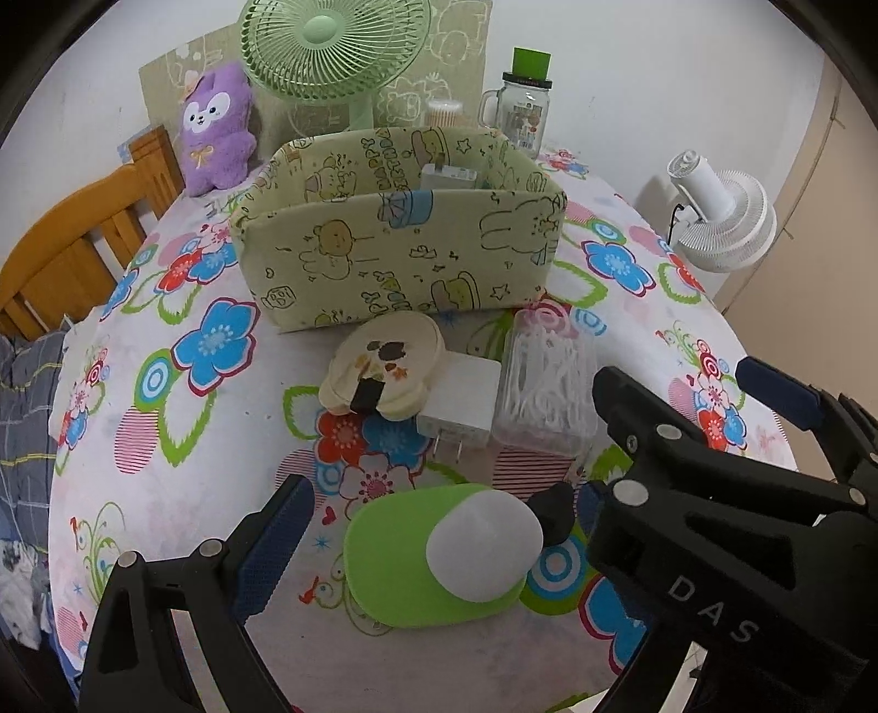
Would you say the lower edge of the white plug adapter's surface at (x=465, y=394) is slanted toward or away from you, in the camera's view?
Toward
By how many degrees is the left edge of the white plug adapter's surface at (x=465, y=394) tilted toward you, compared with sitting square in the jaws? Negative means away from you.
4
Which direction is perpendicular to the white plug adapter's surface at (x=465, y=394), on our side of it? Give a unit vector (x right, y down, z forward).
(0.07, -0.59, -0.80)
